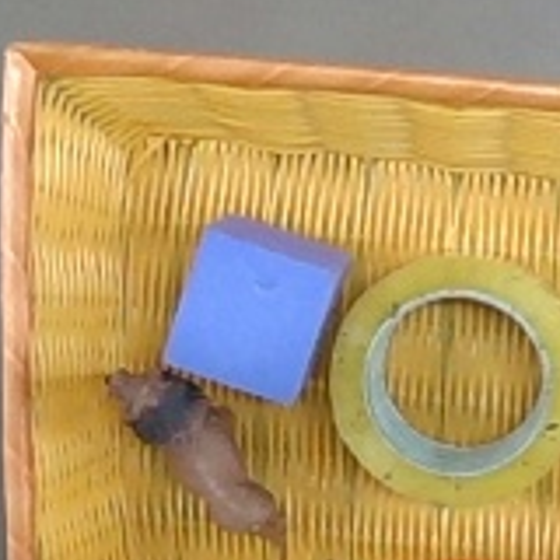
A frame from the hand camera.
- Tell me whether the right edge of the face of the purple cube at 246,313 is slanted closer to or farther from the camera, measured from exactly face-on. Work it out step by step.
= Normal (right, down, forward): (-0.22, 0.07, -0.97)
Result: closer
